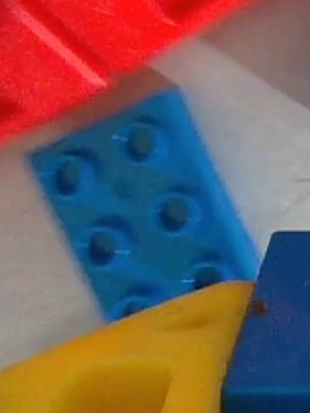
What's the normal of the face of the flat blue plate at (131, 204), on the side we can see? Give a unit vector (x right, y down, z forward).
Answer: x=-0.18, y=0.20, z=-0.96
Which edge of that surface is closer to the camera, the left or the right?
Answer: right
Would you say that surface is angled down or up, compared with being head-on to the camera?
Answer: down
